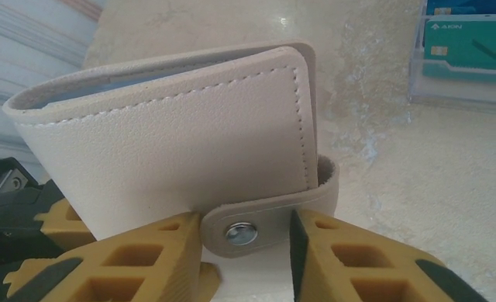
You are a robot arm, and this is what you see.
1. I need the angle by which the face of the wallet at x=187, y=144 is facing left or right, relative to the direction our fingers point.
6° right.
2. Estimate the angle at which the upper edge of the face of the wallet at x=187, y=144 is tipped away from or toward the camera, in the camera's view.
37° toward.
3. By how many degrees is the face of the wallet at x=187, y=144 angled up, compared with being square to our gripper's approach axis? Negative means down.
-5
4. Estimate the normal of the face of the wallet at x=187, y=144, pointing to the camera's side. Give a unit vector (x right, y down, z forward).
[0.09, 0.62, -0.78]
